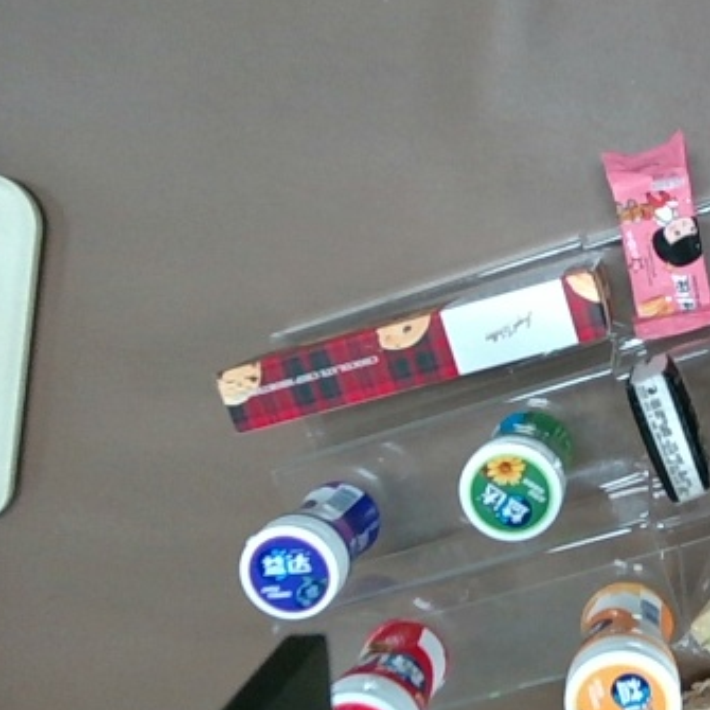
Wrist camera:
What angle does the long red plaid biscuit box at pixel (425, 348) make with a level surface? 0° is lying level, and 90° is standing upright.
0°

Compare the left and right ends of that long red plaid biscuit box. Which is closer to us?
Right

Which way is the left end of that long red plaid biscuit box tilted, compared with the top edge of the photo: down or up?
Down

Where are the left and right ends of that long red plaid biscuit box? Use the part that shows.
(223, 406) and (609, 296)

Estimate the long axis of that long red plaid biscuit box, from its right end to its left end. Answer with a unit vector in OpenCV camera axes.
x=-0.89, y=0.27, z=0.37

